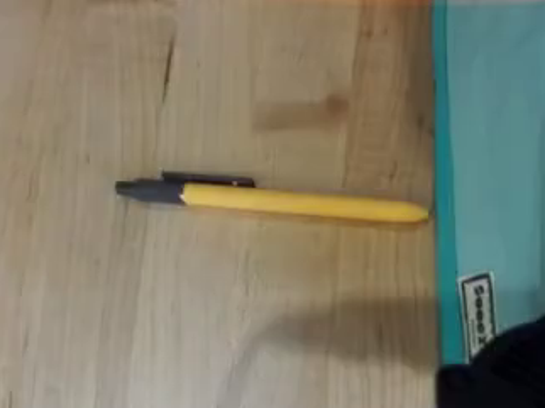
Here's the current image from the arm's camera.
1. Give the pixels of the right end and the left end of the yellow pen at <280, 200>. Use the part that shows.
<427, 217> and <116, 181>
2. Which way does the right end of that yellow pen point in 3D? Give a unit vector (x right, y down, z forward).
(0.94, 0.09, -0.33)
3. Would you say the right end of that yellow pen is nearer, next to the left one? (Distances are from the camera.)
Yes.
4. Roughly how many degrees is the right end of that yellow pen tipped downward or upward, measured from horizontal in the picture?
Downward by 7°.
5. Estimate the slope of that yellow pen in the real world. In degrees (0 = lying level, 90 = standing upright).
1°.
